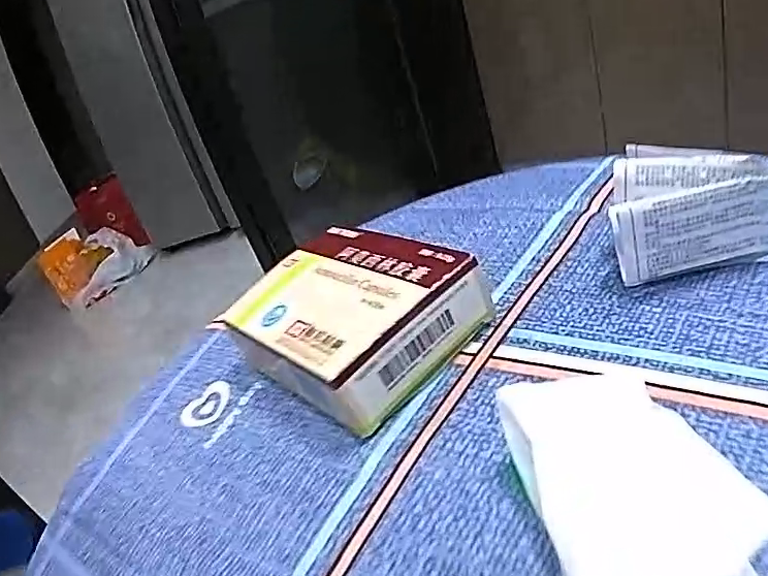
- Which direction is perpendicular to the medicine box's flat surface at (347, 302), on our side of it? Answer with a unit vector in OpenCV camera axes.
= x=-0.38, y=-0.78, z=-0.49
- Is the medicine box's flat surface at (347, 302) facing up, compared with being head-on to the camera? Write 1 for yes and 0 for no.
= 1
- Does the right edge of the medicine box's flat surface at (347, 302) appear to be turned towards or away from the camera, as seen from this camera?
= towards the camera
